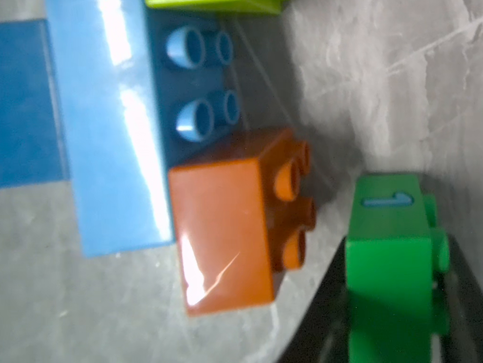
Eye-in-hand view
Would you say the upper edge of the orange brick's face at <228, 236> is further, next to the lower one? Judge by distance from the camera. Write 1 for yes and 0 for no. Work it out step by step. Normal (right, down, forward): (-0.31, 0.33, -0.89)
Result: 0
